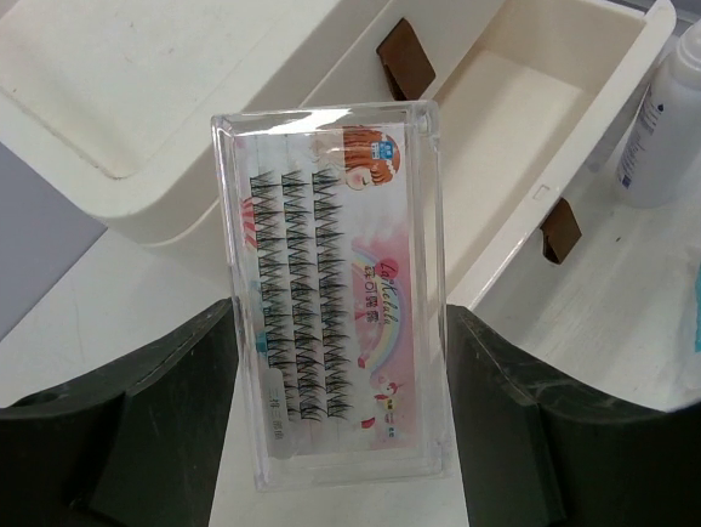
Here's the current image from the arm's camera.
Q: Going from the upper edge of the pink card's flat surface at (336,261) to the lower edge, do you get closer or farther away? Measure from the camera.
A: Farther away.
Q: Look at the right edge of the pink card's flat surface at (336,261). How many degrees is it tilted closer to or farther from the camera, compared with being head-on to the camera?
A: 1° farther from the camera.
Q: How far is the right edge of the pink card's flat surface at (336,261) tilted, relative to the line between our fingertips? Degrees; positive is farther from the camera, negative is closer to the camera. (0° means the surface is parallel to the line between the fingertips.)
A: 4
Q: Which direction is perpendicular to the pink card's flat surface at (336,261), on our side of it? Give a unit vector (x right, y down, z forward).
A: [0.04, 0.15, -0.99]
